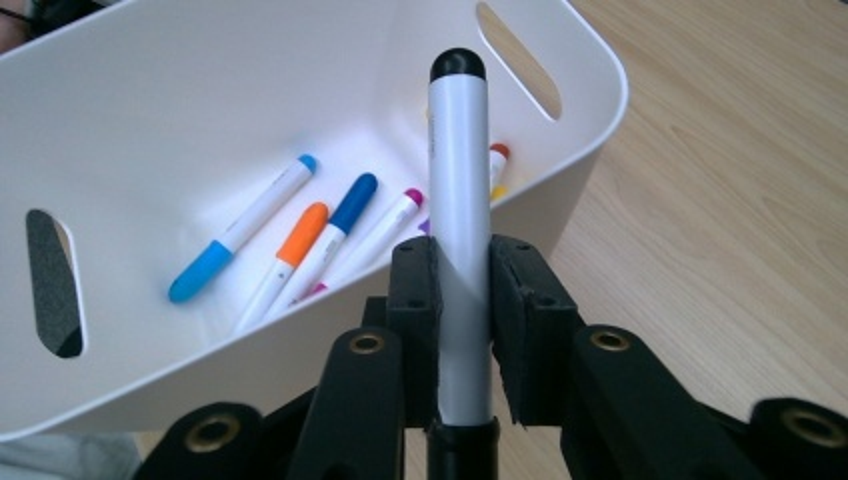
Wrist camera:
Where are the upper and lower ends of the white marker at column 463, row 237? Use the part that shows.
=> column 457, row 48 and column 468, row 425
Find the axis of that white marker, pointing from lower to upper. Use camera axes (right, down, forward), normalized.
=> x=-0.02, y=-1.00, z=0.05
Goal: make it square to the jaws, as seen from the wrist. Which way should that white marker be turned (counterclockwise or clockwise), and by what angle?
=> Turn it 2° clockwise
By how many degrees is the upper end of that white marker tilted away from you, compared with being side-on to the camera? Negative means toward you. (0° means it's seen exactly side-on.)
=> 4
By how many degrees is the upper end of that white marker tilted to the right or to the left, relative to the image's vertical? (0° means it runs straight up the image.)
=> 2° to the left
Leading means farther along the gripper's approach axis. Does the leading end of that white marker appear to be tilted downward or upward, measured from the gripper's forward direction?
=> Upward
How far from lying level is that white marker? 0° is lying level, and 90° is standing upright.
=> 20°
